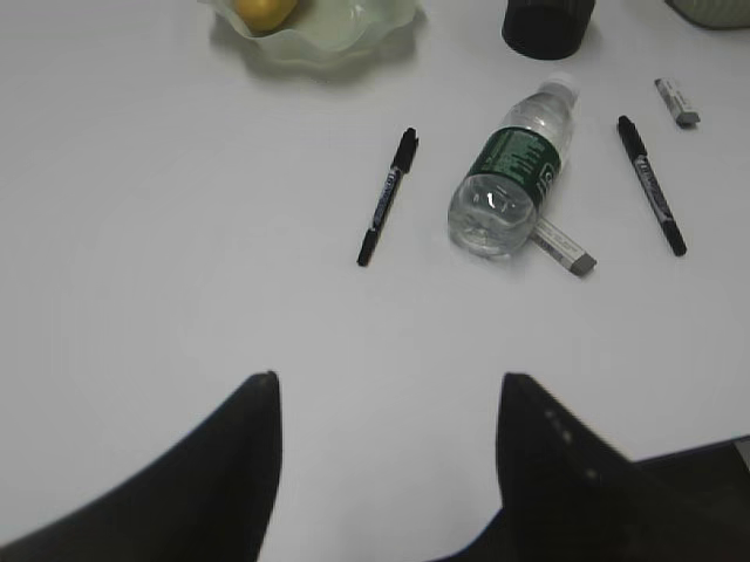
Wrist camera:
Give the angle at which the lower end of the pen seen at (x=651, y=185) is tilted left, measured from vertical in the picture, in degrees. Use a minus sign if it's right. -24
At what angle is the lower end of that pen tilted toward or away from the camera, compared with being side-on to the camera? Toward by 34 degrees.
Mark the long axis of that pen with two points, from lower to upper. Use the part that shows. (x=681, y=255) and (x=621, y=116)
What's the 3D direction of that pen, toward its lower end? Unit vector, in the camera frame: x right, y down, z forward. (0.07, 0.85, -0.51)
